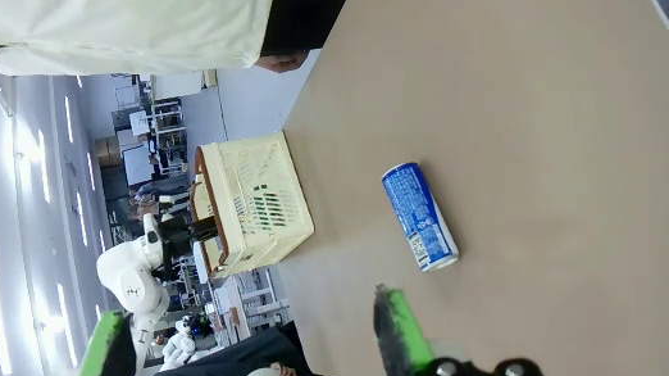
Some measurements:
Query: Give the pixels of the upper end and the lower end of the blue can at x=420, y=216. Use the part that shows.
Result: x=396, y=166 and x=442, y=267
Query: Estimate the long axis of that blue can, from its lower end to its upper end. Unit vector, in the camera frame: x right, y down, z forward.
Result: (-0.36, -0.86, 0.36)
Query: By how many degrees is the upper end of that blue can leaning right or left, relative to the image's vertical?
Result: 24° left
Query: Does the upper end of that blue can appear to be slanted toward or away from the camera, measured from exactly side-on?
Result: away from the camera
